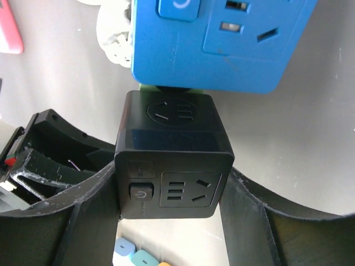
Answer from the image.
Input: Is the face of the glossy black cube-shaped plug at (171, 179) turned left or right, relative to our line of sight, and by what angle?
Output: right by 5 deg
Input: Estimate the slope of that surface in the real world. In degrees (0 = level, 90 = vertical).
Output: 44 deg
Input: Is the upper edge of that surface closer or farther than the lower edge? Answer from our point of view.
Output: closer
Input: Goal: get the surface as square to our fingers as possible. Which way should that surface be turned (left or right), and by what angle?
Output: turn it left by 4 deg
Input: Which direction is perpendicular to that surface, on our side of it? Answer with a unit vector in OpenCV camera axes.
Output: [0.07, 0.61, -0.79]
